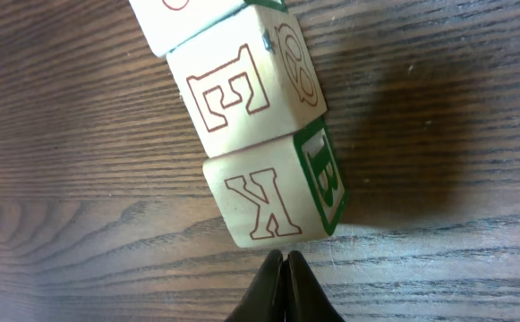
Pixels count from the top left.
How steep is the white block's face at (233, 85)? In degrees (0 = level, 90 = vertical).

5 deg.

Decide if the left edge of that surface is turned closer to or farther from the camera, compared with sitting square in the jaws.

Farther from the camera.

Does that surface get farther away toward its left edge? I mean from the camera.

Yep.

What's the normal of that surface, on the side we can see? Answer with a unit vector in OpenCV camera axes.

x=-0.36, y=0.36, z=-0.86

